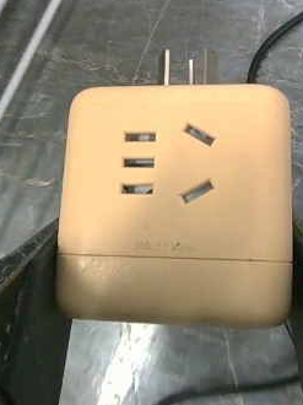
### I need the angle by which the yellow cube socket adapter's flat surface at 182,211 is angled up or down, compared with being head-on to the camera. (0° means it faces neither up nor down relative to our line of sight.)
up by 6 degrees

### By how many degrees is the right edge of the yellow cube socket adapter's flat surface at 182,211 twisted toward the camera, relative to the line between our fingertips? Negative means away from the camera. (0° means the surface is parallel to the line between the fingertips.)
6

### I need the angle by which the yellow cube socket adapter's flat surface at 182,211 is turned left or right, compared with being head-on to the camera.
left by 7 degrees

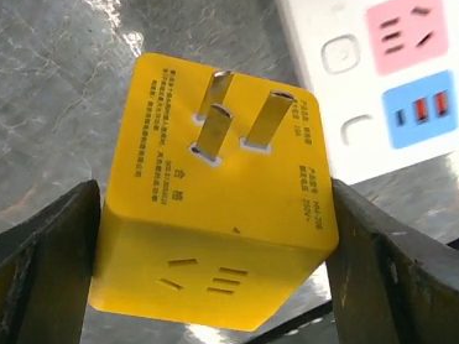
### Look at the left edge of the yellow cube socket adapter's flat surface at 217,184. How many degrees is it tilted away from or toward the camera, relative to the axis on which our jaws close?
toward the camera by 16 degrees

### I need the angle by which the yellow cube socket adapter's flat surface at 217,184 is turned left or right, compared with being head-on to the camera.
right by 18 degrees

